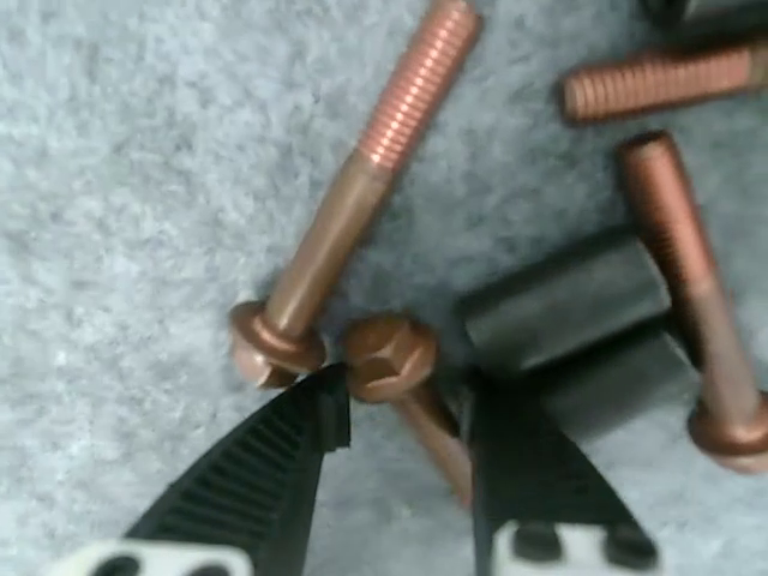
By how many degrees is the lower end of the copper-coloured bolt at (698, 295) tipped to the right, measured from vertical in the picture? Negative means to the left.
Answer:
17
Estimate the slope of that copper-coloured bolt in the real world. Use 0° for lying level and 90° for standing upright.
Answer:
3°.
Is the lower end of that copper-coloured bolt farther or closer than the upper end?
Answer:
Farther.
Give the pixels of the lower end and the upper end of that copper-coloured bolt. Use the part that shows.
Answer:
(752, 472) and (647, 133)
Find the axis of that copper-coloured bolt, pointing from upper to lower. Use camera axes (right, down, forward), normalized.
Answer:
[0.46, 0.81, 0.35]
